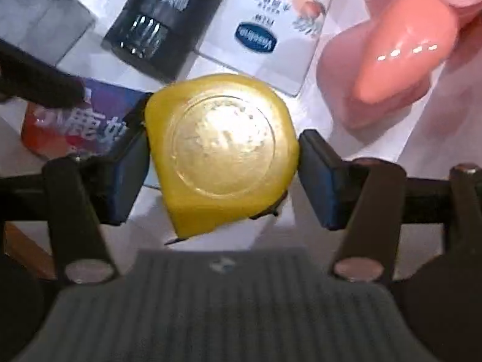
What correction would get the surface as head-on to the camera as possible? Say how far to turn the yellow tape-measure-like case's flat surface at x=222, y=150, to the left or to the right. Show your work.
Normal (right, down, forward): (-0.03, -0.02, -1.00)
Result: Turn it right by 4 degrees
